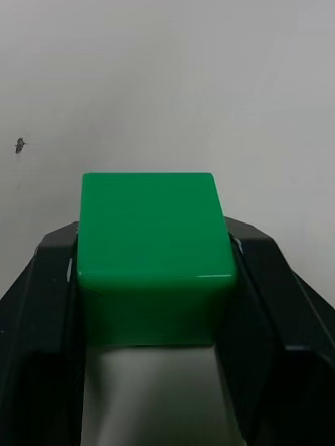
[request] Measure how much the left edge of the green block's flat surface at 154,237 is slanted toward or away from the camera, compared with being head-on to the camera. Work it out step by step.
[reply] Normal (right, down, forward): x=0.10, y=-0.64, z=-0.76
Result: 6° toward
